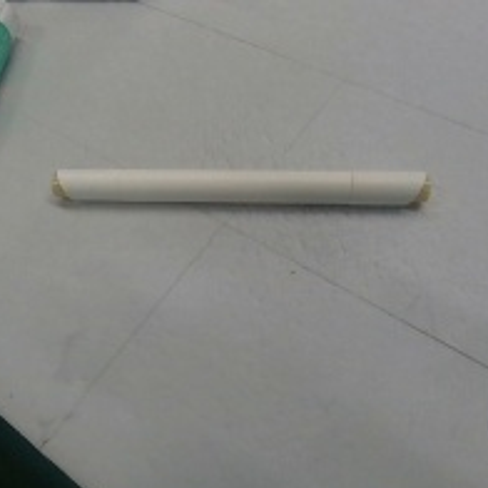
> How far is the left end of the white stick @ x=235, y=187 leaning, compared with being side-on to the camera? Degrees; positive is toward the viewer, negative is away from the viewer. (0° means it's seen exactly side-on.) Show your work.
Ends: left x=53, y=182; right x=429, y=193
Axis, right to left (right, down, forward): (-1.00, -0.05, 0.06)
Result: -5
